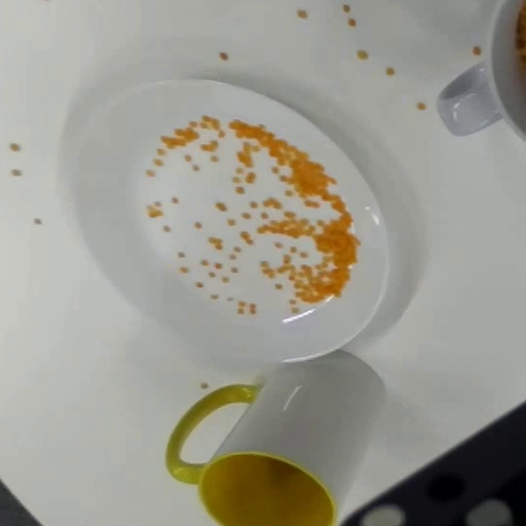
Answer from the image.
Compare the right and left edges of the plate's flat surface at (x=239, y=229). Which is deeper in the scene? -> Left.
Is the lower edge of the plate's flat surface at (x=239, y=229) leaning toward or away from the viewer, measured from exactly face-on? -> Away.
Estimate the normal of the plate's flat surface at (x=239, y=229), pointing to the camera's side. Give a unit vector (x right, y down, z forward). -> (-0.40, 0.52, -0.76)
